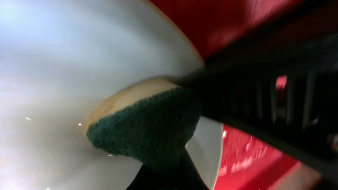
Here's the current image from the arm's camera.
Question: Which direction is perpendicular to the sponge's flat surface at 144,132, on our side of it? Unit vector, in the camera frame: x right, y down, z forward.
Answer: [0.04, 0.10, -0.99]

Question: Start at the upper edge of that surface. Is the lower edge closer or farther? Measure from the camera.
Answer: Farther.

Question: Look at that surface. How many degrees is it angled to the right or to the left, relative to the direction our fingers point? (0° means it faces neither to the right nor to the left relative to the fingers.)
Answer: Right by 3 degrees.

